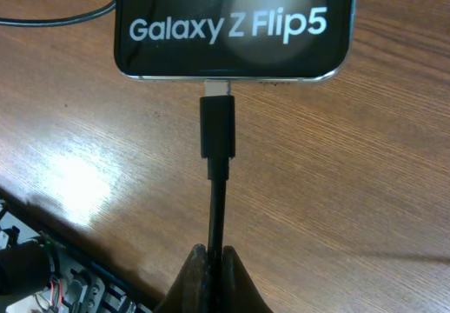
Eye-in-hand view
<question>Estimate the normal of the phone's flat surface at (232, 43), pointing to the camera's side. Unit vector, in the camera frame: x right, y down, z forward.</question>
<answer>[-0.24, 0.09, -0.97]</answer>
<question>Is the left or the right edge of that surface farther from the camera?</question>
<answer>Left</answer>
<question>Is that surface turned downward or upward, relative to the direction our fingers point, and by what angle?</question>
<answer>Up by 19°</answer>
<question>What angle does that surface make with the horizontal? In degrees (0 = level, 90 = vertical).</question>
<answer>6°</answer>
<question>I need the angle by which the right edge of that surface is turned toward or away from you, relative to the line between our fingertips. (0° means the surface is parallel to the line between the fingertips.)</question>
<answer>Toward by 15°</answer>
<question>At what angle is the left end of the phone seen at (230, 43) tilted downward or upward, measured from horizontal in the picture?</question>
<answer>0°</answer>
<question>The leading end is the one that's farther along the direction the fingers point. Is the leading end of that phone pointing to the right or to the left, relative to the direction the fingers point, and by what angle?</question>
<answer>Left by 75°</answer>
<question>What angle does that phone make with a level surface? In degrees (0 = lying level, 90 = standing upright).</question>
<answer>4°</answer>
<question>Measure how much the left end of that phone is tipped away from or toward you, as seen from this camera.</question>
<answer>Away by 16°</answer>
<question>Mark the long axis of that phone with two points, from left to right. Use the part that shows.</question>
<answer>(113, 45) and (350, 43)</answer>
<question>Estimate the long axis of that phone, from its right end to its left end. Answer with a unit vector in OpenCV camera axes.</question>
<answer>[-0.97, -0.09, 0.23]</answer>
